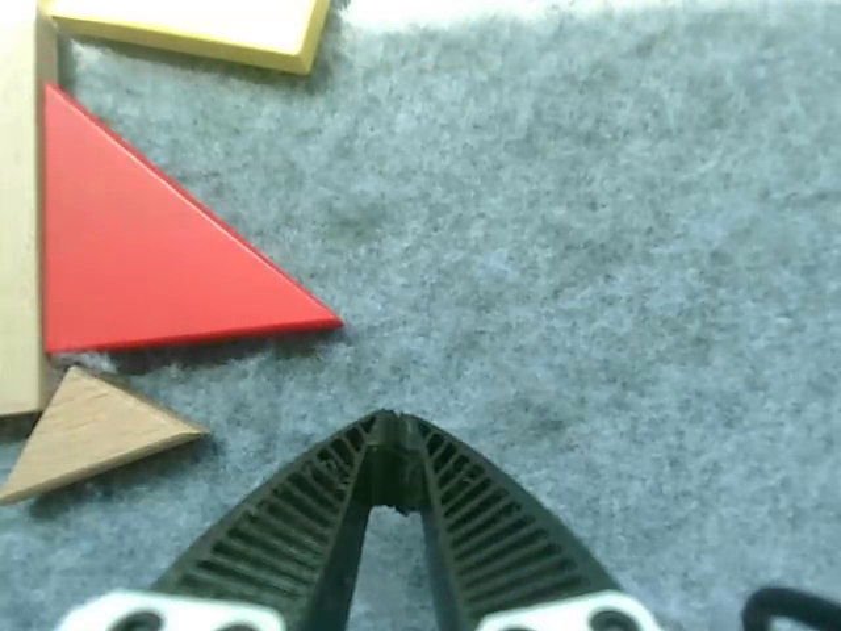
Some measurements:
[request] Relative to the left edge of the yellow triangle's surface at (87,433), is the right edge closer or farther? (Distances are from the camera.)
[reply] closer
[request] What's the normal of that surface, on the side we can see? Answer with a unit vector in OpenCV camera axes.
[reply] [-0.07, -0.19, -0.98]
